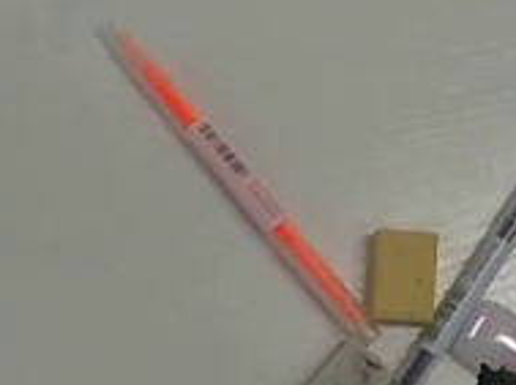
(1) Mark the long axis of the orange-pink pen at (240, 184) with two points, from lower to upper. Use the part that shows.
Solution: (371, 340) and (107, 26)
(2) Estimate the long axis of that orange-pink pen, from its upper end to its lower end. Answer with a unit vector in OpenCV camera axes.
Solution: (0.64, 0.75, -0.16)
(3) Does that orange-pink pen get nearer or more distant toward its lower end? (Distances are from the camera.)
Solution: nearer
